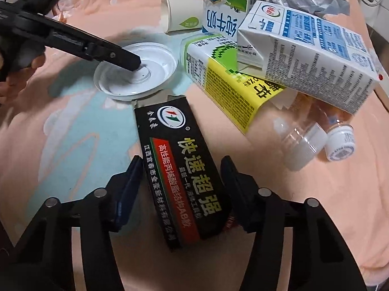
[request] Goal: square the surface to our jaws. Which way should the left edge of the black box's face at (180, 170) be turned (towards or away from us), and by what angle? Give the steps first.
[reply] Normal (right, down, forward): [0.07, -0.44, -0.90]
Line between the fingertips: [1.00, 0.00, 0.08]
Result: 0°
